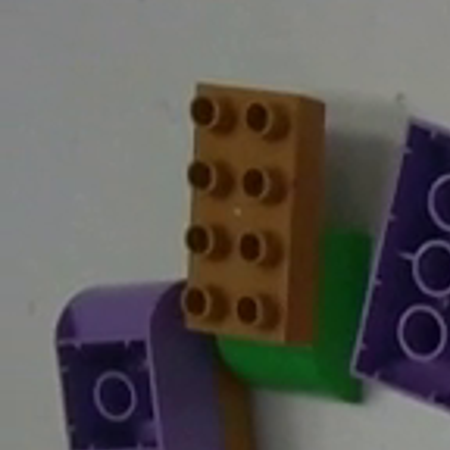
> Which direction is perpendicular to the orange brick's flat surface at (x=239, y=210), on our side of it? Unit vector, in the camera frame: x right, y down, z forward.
x=-0.69, y=-0.09, z=-0.72
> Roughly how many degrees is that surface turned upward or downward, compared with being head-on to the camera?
7° upward
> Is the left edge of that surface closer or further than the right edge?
further
